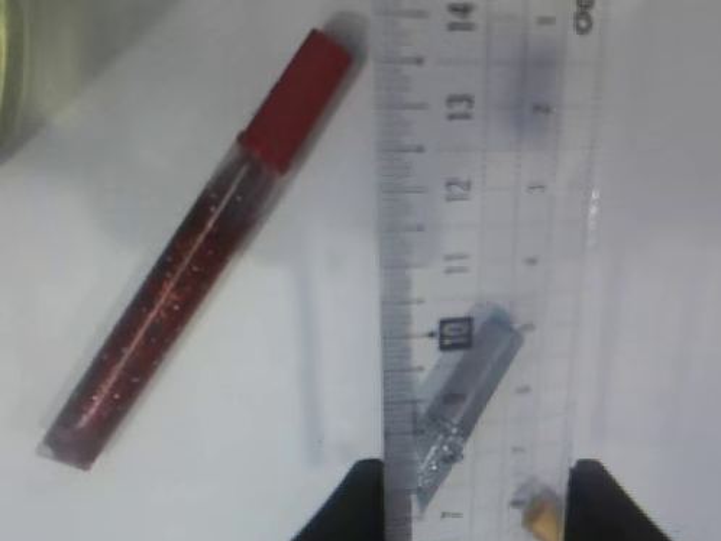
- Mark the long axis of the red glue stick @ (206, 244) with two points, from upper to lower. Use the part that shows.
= (340, 40) and (60, 461)
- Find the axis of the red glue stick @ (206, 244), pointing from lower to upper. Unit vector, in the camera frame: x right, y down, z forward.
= [0.57, -0.80, -0.20]
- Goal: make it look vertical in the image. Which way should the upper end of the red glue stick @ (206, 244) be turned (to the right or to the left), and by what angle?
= turn it 34 degrees left
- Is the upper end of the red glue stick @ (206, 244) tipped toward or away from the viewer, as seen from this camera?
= toward
